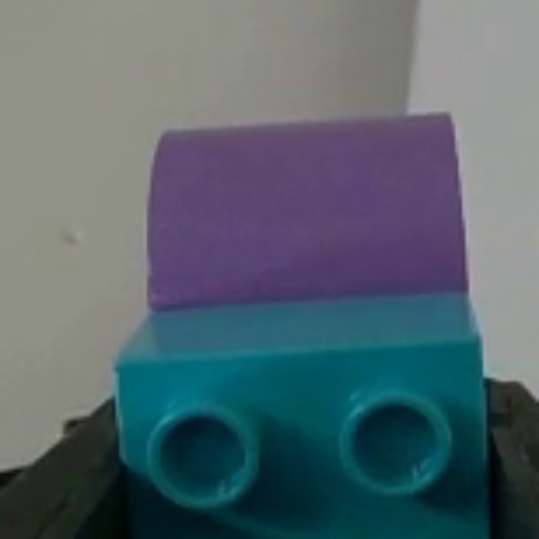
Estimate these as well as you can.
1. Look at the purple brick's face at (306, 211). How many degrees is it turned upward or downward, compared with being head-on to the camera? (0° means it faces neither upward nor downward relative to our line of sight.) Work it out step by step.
Normal (right, down, forward): [-0.04, -0.50, -0.86]
Result: Up by 33°.
